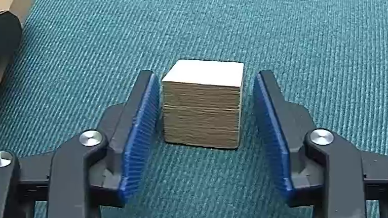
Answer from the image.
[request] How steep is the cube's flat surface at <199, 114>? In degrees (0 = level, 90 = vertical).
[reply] 47 deg
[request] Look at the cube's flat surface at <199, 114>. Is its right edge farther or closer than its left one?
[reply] closer
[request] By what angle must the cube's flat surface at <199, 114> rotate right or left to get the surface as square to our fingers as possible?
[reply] turn it 10 deg right
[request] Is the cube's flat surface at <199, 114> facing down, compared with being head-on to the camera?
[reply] yep
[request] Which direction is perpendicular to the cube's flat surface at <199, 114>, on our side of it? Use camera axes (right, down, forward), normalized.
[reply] (-0.21, 0.48, -0.85)
